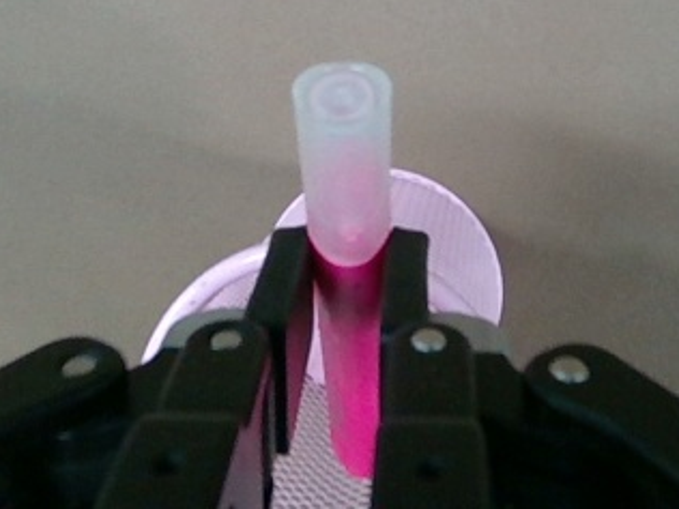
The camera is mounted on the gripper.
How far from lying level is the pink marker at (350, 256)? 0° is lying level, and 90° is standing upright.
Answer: 28 degrees
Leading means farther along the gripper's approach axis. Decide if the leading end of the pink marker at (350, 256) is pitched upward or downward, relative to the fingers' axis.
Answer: downward
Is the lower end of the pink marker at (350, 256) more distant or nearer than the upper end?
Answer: more distant
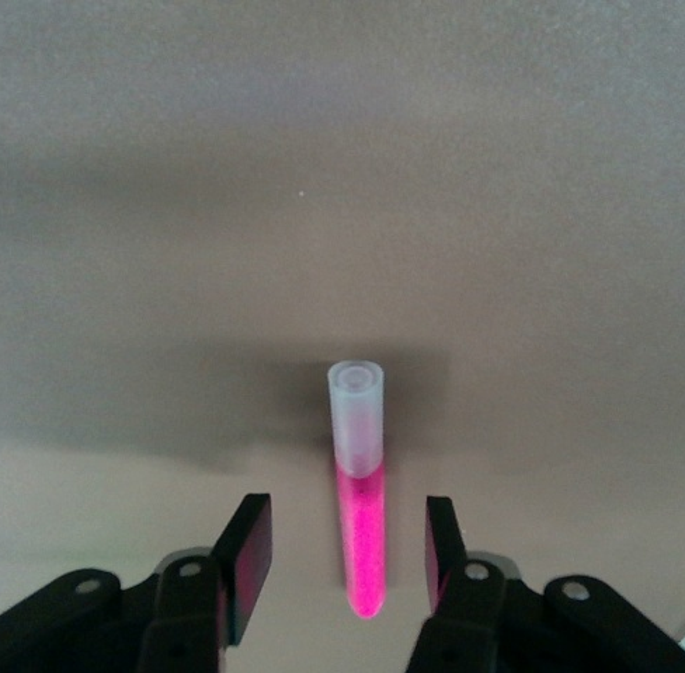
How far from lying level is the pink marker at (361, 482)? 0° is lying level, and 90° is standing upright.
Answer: 0 degrees
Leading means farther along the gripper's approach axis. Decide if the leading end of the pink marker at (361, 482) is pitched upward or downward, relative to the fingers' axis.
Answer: downward
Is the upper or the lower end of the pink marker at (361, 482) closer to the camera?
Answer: the upper end
